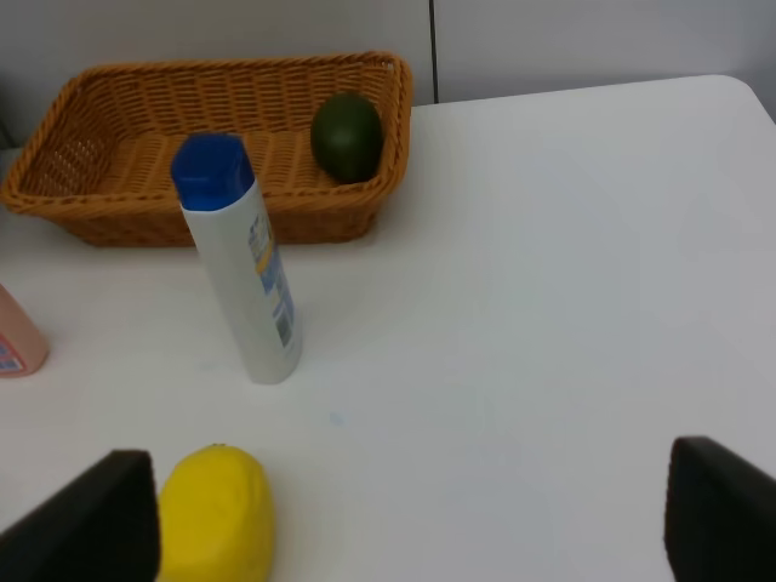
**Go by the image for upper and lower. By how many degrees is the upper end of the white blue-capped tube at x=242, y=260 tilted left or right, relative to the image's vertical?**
left by 19 degrees

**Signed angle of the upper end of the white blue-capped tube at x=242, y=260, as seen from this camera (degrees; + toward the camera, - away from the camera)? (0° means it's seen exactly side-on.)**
42

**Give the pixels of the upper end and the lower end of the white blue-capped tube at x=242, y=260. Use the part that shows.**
x=200, y=133 and x=283, y=381

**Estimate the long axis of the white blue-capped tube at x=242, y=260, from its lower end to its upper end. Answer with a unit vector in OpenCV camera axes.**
[-0.10, -0.69, -0.72]

